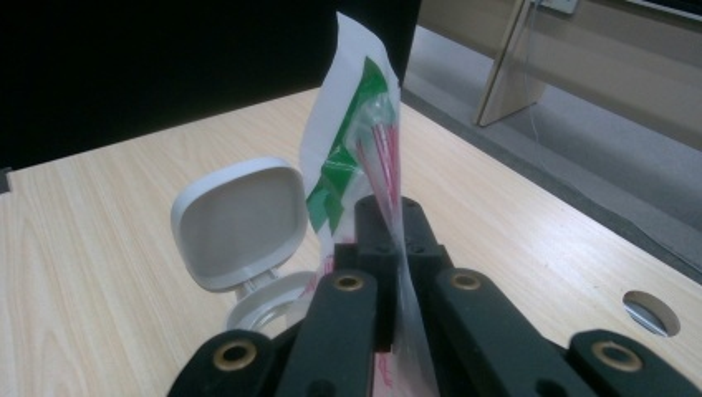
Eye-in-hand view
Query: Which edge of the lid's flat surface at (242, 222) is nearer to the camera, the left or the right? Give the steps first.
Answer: Normal (right, down, forward): [0.65, 0.55, -0.53]
Result: Left
